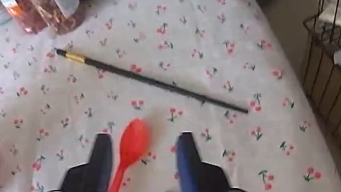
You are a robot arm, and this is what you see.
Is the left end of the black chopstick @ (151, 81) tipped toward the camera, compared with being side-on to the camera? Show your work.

Ends: left (55, 50); right (248, 112)
Axis, right to left (right, down, forward): [-0.89, -0.29, 0.35]
Result: No

